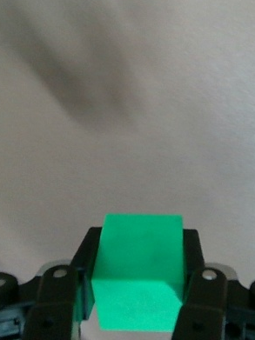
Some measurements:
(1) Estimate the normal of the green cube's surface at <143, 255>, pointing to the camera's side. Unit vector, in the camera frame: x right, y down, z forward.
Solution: [-0.03, -0.80, -0.60]
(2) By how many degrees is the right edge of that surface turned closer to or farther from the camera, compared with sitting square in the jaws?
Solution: Farther from the camera by 3 degrees.
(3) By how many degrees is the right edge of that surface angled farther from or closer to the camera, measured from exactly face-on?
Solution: Closer to the camera by 1 degree.
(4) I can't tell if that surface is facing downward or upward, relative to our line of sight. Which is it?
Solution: Upward.
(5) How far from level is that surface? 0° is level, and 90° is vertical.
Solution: 88 degrees.
